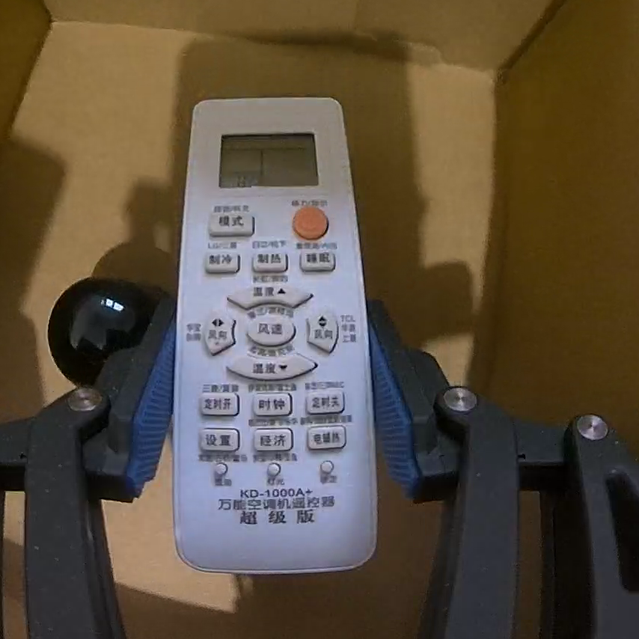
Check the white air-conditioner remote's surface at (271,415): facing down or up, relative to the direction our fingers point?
Up.
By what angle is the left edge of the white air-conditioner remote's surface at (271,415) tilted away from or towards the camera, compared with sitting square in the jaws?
Away by 3 degrees.
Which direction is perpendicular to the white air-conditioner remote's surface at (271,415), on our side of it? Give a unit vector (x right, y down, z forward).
x=0.04, y=-0.21, z=-0.98
